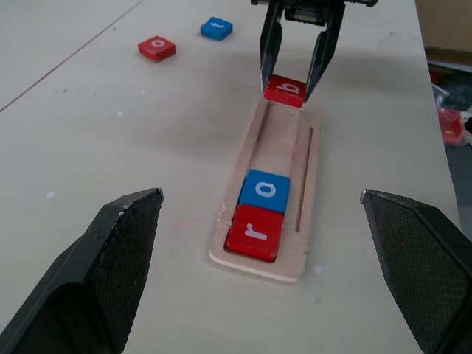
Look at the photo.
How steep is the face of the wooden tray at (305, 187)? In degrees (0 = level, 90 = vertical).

1°

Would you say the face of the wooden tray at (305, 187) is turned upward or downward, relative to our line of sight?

upward

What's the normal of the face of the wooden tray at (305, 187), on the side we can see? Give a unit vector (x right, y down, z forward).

x=0.05, y=-0.62, z=-0.78

